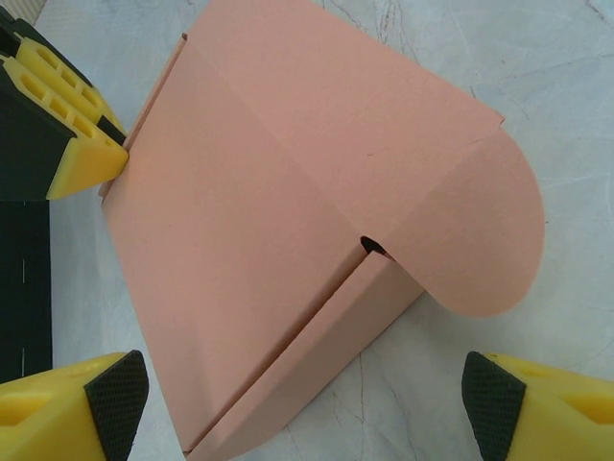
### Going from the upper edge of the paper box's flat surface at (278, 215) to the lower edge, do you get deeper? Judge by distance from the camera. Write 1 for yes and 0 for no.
0

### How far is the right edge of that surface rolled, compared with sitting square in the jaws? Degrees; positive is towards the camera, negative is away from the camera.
40

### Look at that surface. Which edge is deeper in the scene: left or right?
The left edge

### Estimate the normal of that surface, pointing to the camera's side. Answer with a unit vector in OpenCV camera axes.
[-0.63, -0.15, -0.76]

